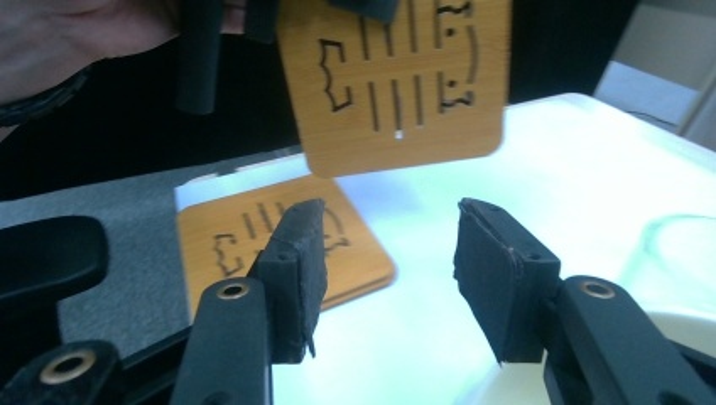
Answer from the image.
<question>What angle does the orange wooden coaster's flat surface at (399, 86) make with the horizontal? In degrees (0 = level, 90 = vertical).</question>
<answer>79°</answer>
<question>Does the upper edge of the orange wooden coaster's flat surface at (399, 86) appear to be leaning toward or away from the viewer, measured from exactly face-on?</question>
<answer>Toward</answer>
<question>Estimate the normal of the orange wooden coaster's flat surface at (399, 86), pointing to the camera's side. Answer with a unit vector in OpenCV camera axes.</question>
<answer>[-0.01, 0.48, -0.88]</answer>
